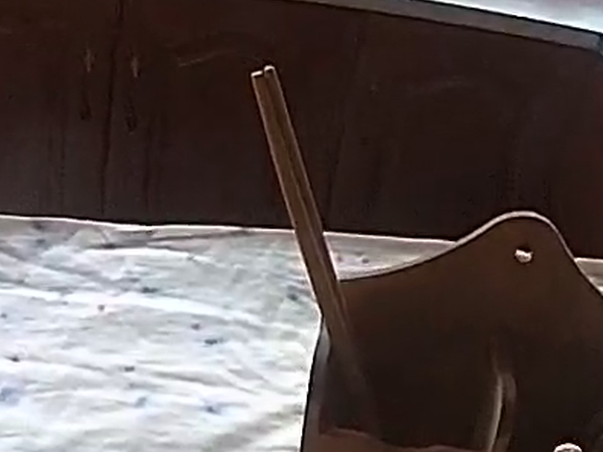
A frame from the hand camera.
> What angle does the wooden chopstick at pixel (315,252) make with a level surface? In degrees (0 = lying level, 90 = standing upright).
63°
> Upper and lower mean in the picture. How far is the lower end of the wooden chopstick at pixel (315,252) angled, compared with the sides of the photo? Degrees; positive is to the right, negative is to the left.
17
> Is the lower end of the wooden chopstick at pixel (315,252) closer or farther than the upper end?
Farther
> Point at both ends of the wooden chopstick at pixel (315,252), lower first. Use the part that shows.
(375,437) and (260,66)
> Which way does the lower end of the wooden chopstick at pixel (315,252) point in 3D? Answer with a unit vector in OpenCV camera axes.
(0.29, 0.91, 0.29)
